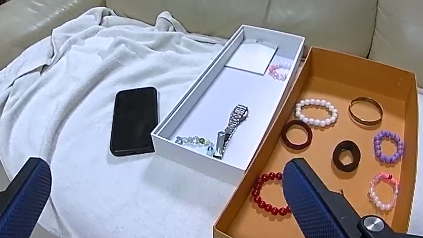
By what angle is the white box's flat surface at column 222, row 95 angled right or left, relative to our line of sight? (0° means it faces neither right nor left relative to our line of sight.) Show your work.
Normal (right, down, forward): [-0.02, -0.70, -0.72]
Result: 0°
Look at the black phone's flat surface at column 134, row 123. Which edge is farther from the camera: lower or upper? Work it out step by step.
Normal (right, down, forward): [-0.01, -0.71, -0.71]
Result: upper
